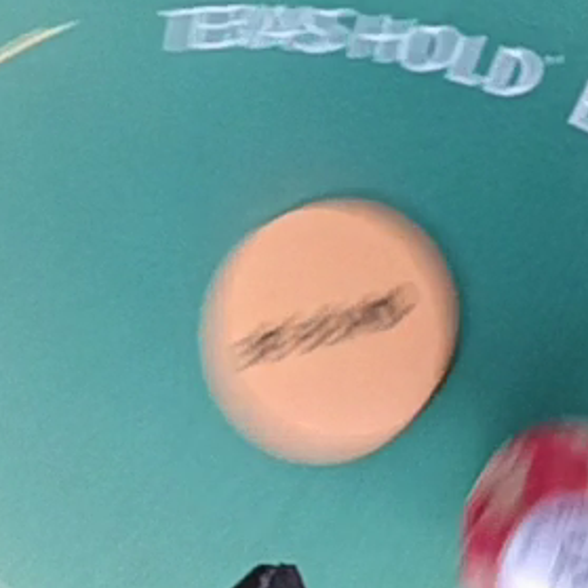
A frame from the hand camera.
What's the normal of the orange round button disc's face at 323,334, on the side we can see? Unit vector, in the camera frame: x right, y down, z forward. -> x=-0.35, y=-0.03, z=-0.94
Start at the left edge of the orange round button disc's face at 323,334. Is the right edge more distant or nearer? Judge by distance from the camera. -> nearer
